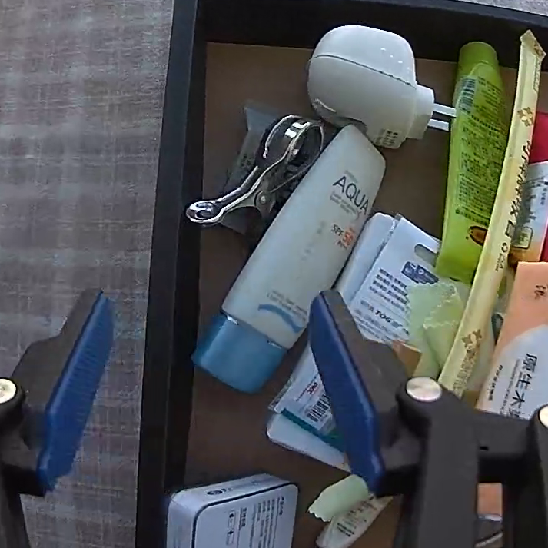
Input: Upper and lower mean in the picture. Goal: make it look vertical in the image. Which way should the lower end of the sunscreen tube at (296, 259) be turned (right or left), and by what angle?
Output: Turn it 31 deg right.
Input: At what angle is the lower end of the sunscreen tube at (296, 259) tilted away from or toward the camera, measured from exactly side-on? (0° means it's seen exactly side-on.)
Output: 11 deg toward the camera.
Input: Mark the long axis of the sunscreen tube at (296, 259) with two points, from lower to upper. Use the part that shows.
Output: (219, 381) and (367, 133)
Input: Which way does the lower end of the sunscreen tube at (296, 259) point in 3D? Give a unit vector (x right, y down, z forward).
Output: (-0.52, 0.85, -0.12)
